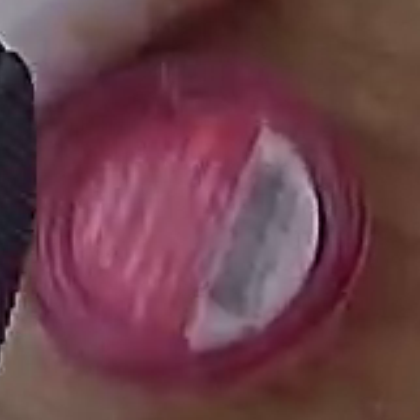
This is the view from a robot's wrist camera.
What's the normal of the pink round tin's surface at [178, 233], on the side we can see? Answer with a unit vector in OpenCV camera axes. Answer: x=-0.18, y=-0.35, z=-0.92
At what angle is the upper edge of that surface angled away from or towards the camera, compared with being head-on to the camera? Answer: away from the camera by 20°
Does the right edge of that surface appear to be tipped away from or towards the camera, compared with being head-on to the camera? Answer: towards the camera
